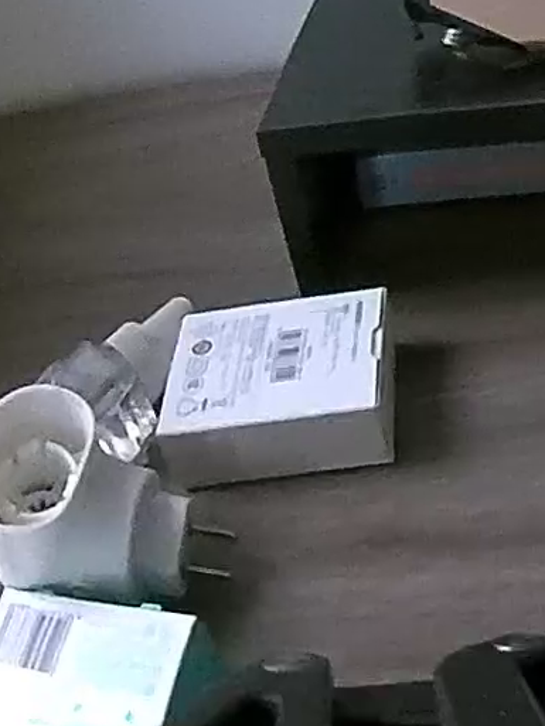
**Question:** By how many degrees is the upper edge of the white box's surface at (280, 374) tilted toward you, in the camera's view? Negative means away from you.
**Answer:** -48

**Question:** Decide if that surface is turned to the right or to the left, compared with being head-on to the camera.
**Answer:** to the left

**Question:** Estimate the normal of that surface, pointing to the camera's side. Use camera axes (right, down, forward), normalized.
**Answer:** x=-0.27, y=-0.72, z=-0.64

